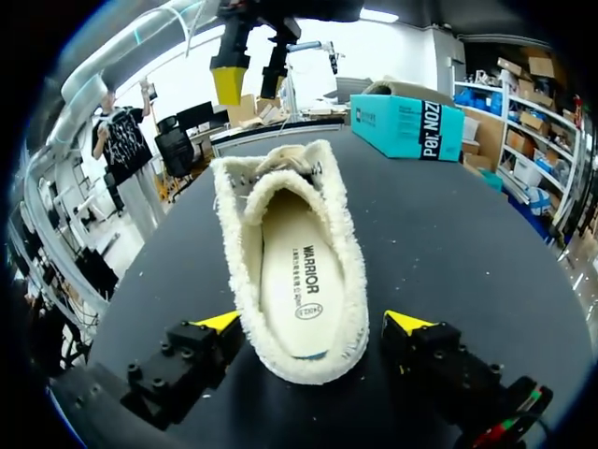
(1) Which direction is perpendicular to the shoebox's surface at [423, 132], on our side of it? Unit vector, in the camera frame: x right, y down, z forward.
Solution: [0.01, 0.61, -0.79]
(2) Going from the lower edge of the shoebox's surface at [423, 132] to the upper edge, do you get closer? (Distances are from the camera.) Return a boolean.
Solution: True
